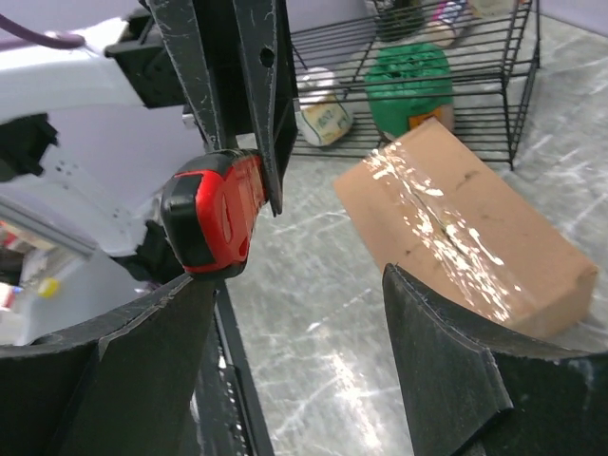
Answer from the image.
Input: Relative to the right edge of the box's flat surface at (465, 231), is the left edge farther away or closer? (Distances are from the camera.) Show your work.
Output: Normal (right, down, forward): (-0.48, -0.49, -0.73)
Result: farther away
